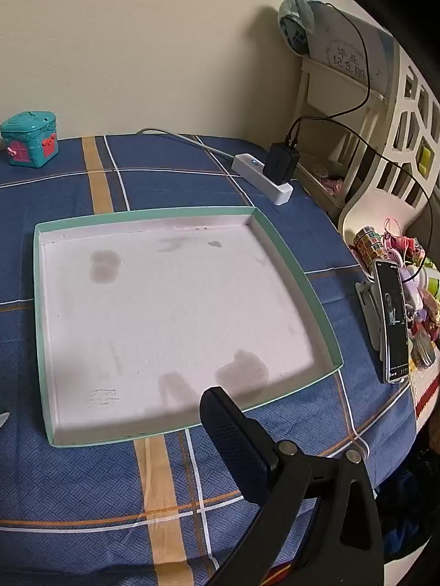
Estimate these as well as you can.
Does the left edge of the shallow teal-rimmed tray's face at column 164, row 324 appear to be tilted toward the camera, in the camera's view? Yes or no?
yes

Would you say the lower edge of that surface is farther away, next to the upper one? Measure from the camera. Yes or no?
no

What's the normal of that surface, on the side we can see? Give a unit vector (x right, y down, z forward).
[0.34, -0.56, -0.76]

